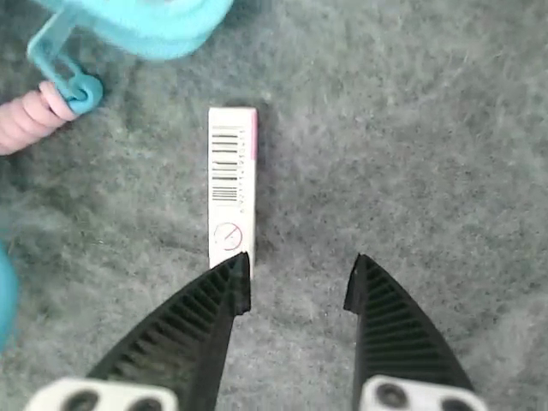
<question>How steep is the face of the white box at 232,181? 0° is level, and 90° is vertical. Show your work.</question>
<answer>Normal (right, down, forward): (-0.02, 0.16, -0.99)
Up: (0.00, 0.14, -0.99)
Result: 2 degrees</answer>
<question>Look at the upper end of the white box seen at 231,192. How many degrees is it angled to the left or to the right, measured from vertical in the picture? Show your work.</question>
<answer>Ends: upper 234,106; lower 227,278
Result: 2 degrees to the right</answer>
